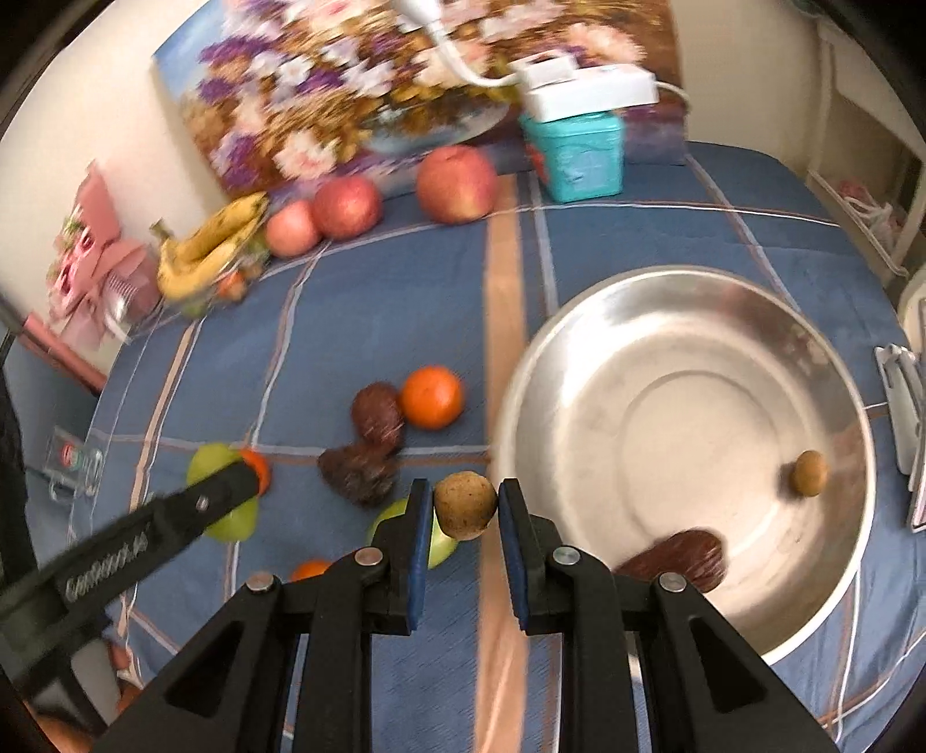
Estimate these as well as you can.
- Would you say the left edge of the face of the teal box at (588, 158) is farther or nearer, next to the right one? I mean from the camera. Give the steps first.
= Normal (right, down, forward): [0.14, 0.85, -0.50]
Result: nearer
